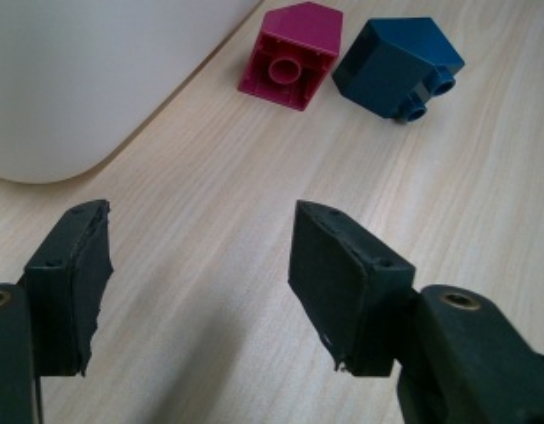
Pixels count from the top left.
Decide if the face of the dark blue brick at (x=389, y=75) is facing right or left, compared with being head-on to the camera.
left
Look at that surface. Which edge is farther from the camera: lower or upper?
lower
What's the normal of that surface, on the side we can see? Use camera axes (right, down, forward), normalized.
x=-0.38, y=0.68, z=-0.63
